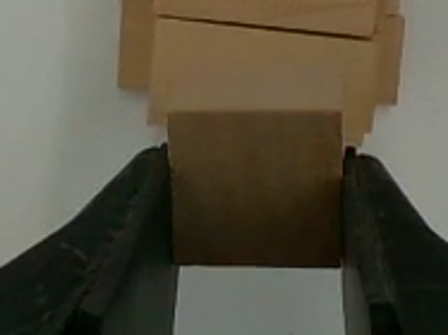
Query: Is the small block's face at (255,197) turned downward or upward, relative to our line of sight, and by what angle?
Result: down by 26 deg
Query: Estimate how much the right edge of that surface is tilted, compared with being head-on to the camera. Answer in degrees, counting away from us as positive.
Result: -2
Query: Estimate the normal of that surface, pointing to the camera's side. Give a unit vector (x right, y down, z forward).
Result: x=-0.07, y=0.40, z=-0.91
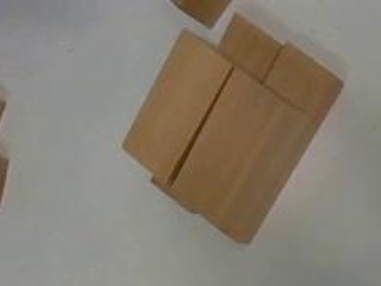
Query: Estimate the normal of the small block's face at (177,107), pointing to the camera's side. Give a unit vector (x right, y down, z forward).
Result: x=-0.51, y=-0.15, z=-0.85
